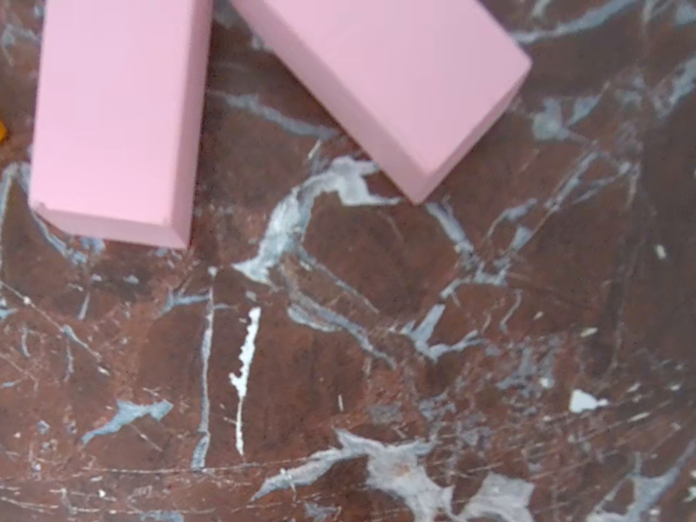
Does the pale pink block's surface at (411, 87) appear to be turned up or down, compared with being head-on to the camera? up
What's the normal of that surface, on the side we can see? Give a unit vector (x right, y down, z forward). x=0.04, y=-0.25, z=-0.97
